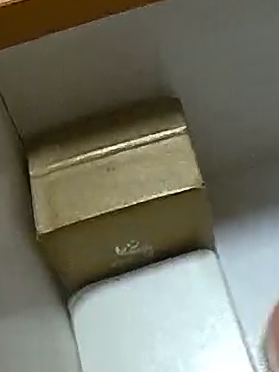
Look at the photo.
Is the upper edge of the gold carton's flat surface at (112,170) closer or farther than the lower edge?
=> Farther.
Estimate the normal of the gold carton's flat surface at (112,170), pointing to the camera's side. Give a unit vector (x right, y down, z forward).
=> [-0.16, -0.59, -0.79]
